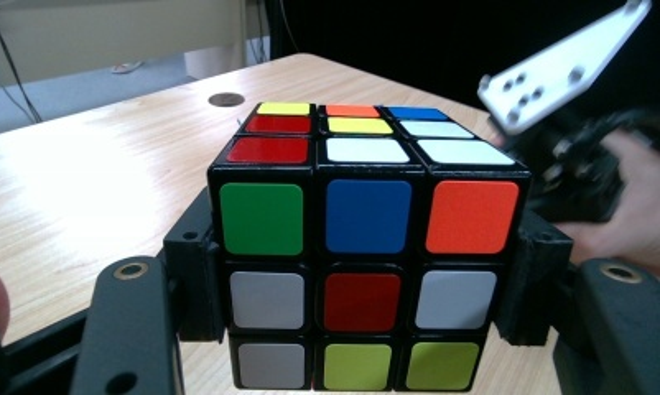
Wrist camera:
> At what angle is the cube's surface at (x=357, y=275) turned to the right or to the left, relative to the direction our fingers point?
to the left by 1 degree
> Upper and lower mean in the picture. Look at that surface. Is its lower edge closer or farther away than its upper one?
farther away
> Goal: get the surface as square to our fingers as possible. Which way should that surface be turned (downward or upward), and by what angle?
turn it upward by 2 degrees
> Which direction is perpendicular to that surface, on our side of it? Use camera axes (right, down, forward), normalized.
x=0.03, y=0.34, z=-0.94
